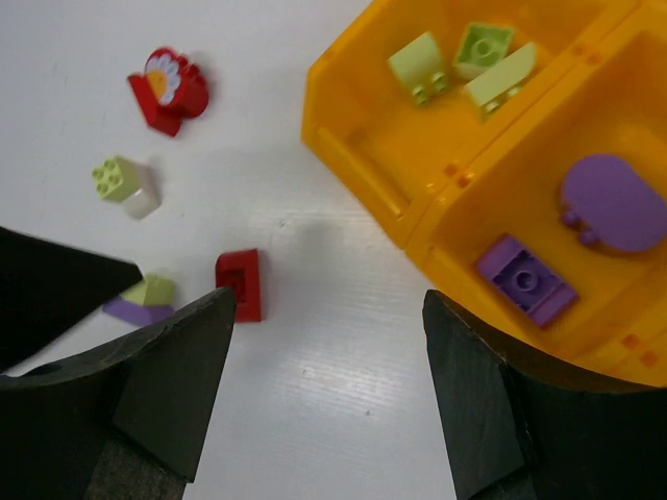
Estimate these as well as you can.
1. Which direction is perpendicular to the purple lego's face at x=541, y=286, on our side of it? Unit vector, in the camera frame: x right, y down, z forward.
(-0.41, -0.13, -0.90)
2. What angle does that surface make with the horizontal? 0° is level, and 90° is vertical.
3°
